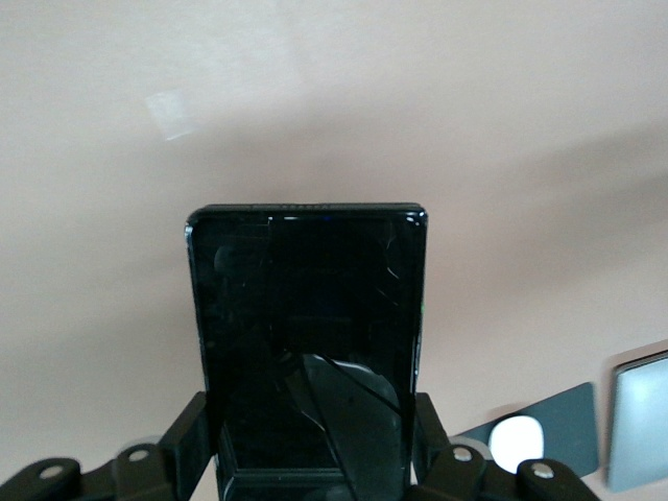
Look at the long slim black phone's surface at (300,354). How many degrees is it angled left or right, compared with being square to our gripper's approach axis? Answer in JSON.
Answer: {"direction": "left", "degrees": 2}
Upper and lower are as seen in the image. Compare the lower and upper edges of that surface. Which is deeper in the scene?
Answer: The lower edge.
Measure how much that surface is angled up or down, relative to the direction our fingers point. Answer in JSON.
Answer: {"direction": "down", "degrees": 9}
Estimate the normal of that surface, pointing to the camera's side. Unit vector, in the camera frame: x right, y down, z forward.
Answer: x=-0.04, y=0.24, z=-0.97
